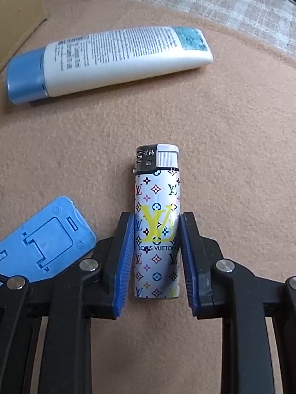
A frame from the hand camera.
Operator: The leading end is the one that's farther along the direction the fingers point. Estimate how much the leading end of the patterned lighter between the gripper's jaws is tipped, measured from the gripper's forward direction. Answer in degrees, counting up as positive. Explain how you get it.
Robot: Ends: upper (159, 144); lower (153, 298)
Axis, lower to upper (right, down, forward): x=0.05, y=-0.99, z=0.13
Fingers: x=0.03, y=-0.41, z=0.91
Result: 58
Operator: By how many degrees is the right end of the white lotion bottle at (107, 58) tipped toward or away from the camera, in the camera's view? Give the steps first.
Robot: Ends: right (211, 45); left (5, 85)
Axis, left to right (right, down, forward): x=0.97, y=-0.22, z=0.06
Result: 0 degrees
